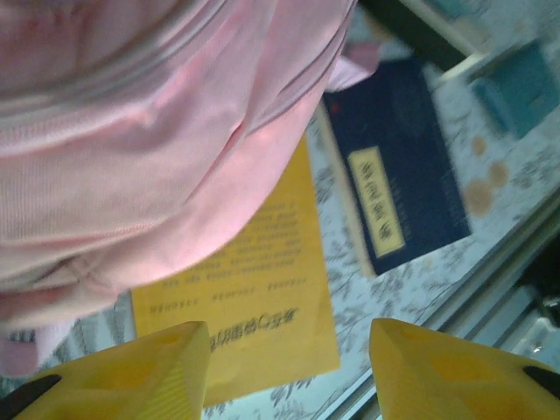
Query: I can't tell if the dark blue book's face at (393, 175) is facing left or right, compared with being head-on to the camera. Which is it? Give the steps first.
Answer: Normal (right, down, forward): (0.35, -0.09, -0.93)
Result: right
